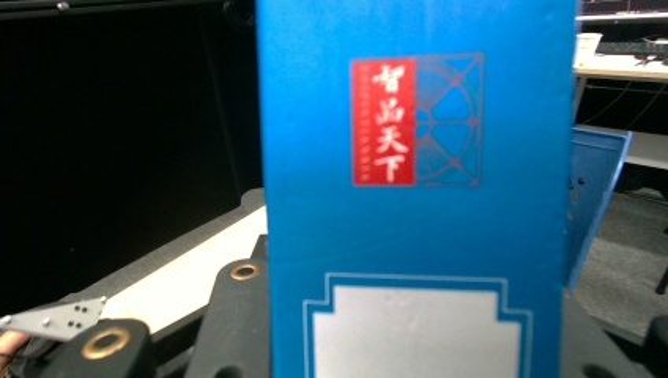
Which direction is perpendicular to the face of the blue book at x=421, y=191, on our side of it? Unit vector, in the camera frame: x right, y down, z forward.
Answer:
(-0.15, 0.15, -0.98)
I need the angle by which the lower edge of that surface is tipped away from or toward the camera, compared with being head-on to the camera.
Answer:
away from the camera by 9 degrees
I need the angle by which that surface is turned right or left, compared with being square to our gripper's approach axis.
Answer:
left by 9 degrees
